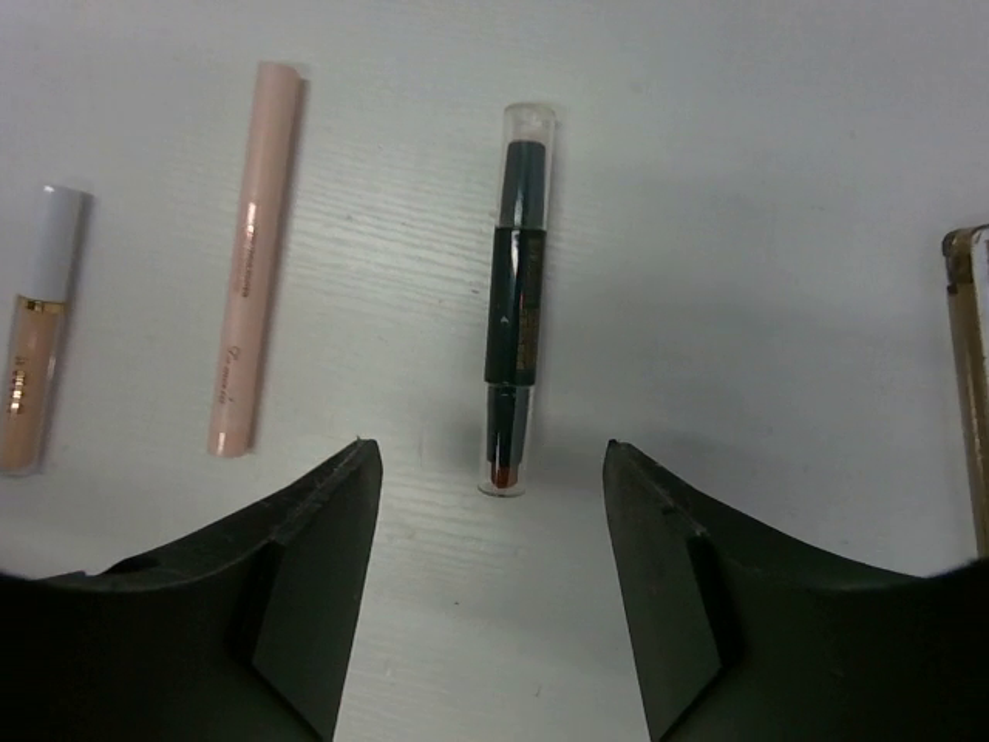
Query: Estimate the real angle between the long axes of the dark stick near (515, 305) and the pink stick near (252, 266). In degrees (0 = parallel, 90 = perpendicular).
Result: 6°
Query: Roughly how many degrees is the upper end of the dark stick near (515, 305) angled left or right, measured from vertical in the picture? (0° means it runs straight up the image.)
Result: 4° right
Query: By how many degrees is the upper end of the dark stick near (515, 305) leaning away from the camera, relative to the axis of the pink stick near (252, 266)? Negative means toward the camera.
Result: -1
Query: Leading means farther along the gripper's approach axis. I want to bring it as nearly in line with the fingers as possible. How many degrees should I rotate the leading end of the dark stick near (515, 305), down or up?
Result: Turn it 47° down
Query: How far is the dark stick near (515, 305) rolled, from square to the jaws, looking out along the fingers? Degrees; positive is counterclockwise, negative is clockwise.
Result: -6
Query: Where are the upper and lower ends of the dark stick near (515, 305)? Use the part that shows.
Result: (528, 103) and (502, 494)
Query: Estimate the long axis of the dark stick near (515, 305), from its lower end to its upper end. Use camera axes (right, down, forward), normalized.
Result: (0.07, -0.99, -0.11)
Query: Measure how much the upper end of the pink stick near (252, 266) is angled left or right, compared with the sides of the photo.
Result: 8° right
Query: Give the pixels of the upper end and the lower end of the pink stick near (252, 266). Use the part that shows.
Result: (281, 65) and (226, 456)
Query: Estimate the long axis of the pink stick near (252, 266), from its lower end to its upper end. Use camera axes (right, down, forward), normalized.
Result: (0.18, -0.98, -0.11)
